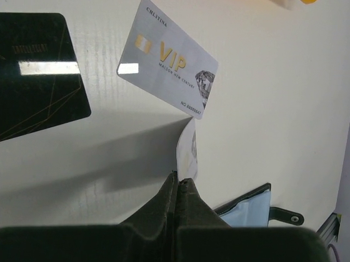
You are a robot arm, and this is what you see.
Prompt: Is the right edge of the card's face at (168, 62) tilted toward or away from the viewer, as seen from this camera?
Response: Away

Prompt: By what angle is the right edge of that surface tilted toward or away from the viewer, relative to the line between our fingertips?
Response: 46 degrees away

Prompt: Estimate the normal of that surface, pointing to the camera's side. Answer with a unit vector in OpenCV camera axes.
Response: x=0.66, y=0.13, z=-0.74

